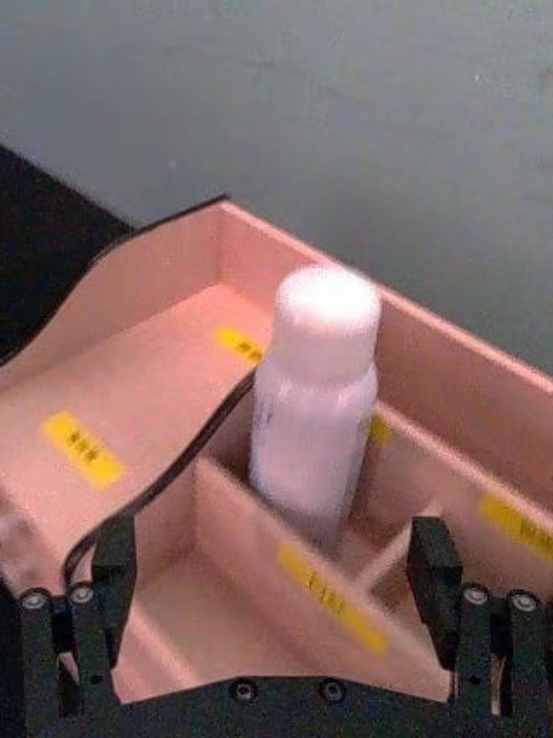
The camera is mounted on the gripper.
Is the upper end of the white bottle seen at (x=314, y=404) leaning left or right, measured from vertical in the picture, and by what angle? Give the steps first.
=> Ends: upper (x=333, y=268); lower (x=294, y=544)
Result: Right by 8°.
